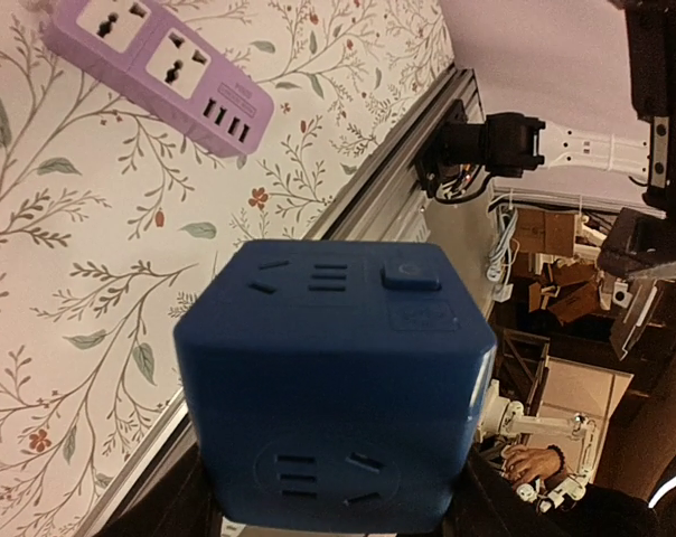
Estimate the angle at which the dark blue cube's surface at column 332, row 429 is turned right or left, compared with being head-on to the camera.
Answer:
left by 4°
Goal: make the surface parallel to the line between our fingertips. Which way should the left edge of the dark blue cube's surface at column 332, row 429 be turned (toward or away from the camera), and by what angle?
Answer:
turn it toward the camera by 3°
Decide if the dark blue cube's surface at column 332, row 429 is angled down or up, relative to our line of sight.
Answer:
down
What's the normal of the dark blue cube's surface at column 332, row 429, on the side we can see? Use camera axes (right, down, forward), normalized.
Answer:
(-0.04, 0.32, -0.95)
